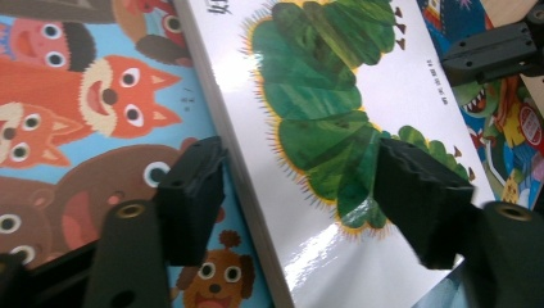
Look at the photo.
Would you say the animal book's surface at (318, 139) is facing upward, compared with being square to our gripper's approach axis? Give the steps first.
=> Normal (right, down, forward): [0.44, -0.19, -0.88]
Fingers: [0.00, -0.30, 0.95]
Result: Yep
